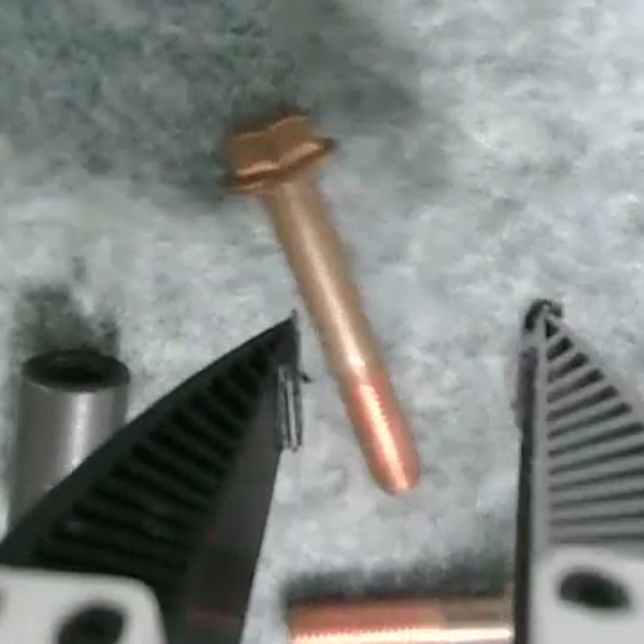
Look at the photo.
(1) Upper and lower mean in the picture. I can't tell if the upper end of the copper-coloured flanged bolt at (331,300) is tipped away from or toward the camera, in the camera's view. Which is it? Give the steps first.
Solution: Ends: upper (259,118); lower (406,491)
Axis, lower to upper (right, down, forward): (-0.35, -0.86, -0.38)
Result: Toward the camera.
